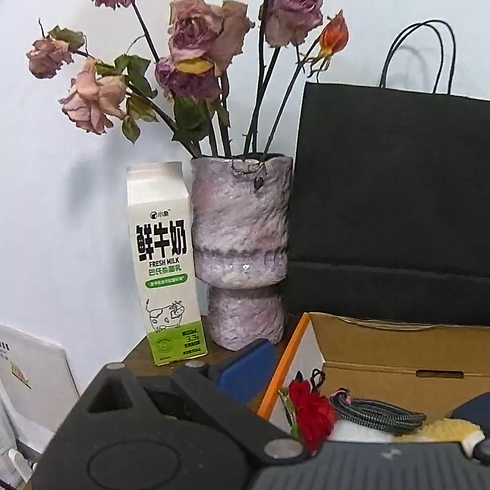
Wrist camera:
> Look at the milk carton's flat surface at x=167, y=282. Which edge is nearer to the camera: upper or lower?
upper
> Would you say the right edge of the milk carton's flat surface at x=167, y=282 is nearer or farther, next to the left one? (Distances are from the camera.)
farther
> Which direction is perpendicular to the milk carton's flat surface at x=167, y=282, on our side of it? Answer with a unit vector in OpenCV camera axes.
[0.34, 0.24, -0.91]
